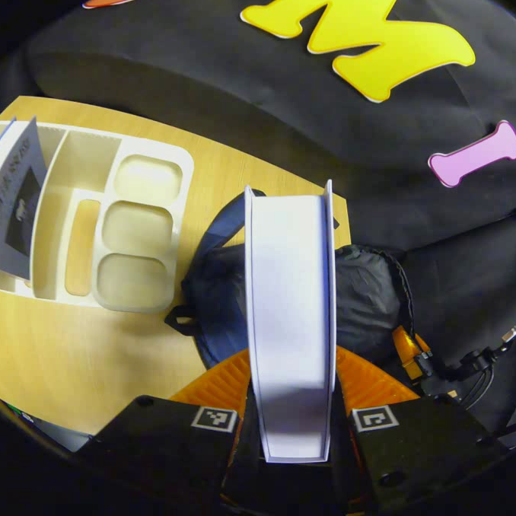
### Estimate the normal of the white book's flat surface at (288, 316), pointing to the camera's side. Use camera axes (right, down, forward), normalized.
x=-0.22, y=-0.03, z=-0.98

